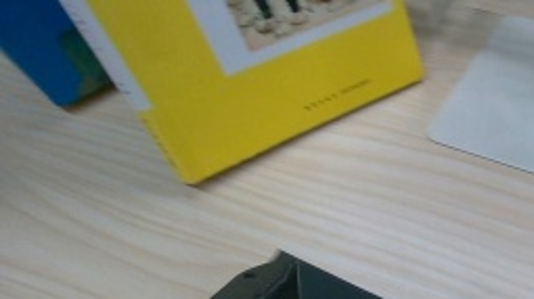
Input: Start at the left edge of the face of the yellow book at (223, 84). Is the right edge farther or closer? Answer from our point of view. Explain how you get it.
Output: Normal (right, down, forward): [0.28, 0.17, -0.94]
Result: Farther.
